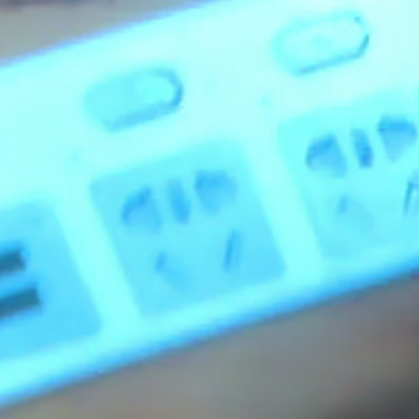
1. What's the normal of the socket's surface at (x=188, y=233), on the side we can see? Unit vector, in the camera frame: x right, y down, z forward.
(-0.16, 0.12, -0.98)
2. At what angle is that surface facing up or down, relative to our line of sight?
8 degrees down
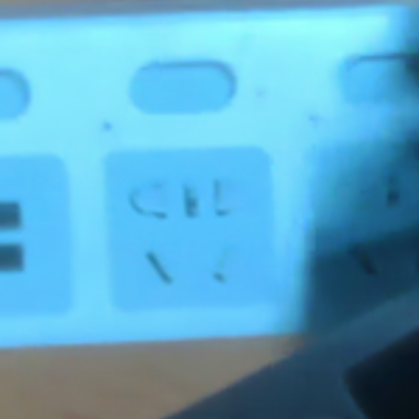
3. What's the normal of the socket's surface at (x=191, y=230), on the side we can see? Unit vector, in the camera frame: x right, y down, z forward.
(-0.19, 0.27, -0.94)
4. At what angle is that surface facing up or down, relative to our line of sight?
17 degrees down
